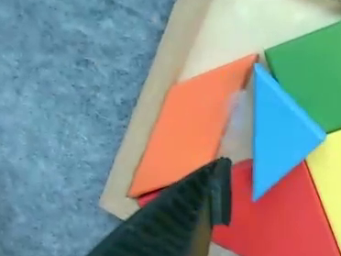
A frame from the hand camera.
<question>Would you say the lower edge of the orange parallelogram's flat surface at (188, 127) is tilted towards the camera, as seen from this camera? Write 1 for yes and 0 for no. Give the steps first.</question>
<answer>Normal (right, down, forward): [-0.37, 0.19, -0.91]
Result: 0</answer>
